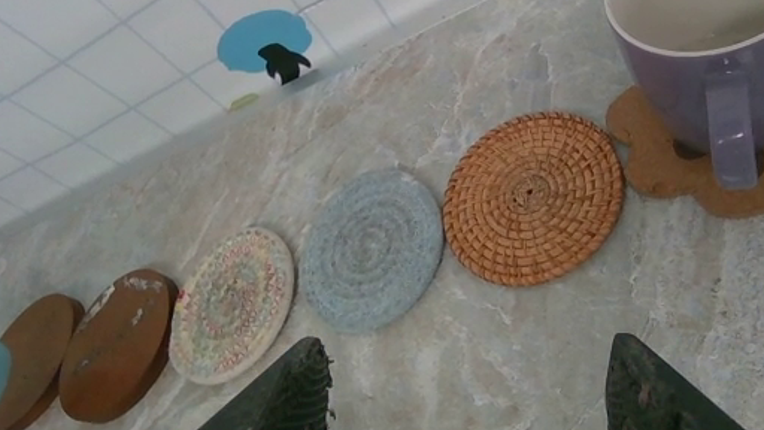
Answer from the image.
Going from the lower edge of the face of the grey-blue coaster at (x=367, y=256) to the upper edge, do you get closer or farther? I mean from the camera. Farther.
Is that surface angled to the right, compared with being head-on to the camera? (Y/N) N
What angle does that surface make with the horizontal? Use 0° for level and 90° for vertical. 1°.
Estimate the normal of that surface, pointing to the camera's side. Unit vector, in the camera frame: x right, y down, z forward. (-0.56, -0.42, -0.71)
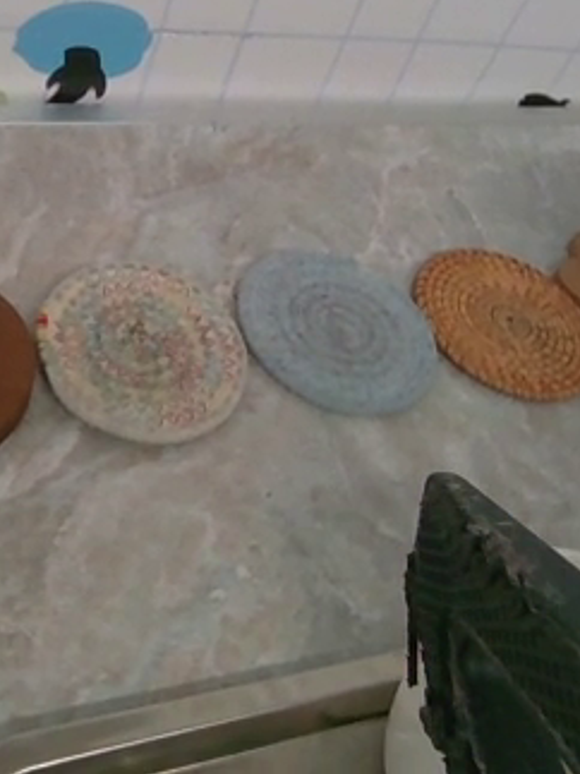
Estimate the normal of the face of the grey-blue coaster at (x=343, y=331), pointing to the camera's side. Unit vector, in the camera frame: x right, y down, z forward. (0.31, -0.58, -0.75)
